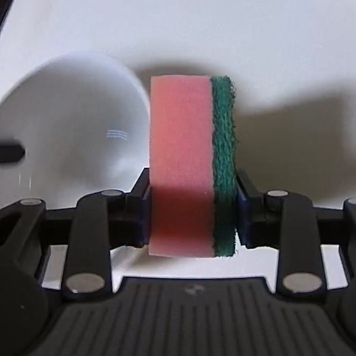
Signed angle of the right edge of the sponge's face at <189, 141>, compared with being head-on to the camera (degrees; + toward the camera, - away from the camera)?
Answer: 4
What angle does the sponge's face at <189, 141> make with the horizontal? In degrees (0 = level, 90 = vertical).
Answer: 18 deg
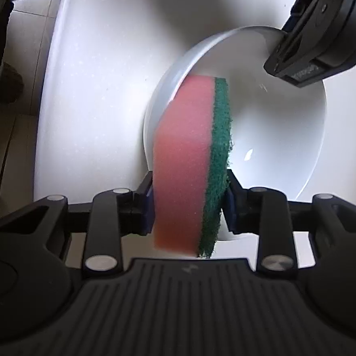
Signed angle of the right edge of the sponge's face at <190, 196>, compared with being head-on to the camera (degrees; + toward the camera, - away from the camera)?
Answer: 8
